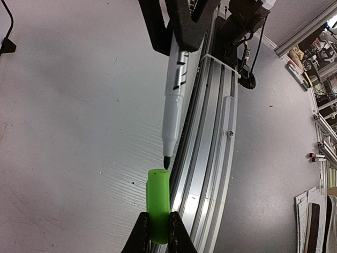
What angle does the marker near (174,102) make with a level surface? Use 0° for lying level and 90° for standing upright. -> 22°
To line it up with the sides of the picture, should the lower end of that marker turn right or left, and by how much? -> turn it right by 7°
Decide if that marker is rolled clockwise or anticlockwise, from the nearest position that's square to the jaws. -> clockwise
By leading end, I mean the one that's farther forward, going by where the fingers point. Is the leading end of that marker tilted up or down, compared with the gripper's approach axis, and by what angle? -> up by 64°
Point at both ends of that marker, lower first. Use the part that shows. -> (166,169) and (181,35)
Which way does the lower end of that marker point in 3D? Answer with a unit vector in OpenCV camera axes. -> [-0.12, 0.99, -0.01]
